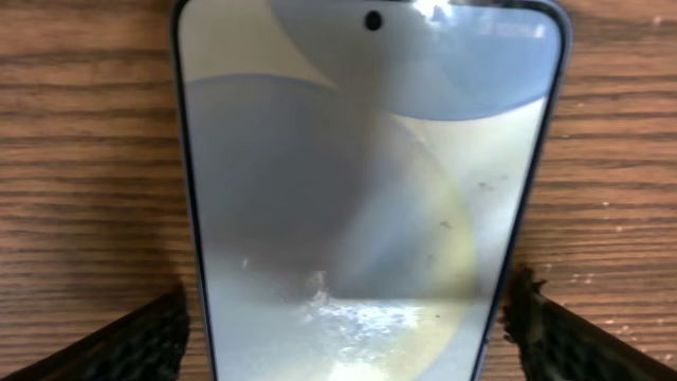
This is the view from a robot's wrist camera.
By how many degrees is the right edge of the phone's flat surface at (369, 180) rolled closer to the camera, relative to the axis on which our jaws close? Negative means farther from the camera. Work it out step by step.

Normal (right, down, forward): (0.01, 0.39, -0.92)
Line between the fingertips: (1.00, 0.01, 0.00)
Result: -1

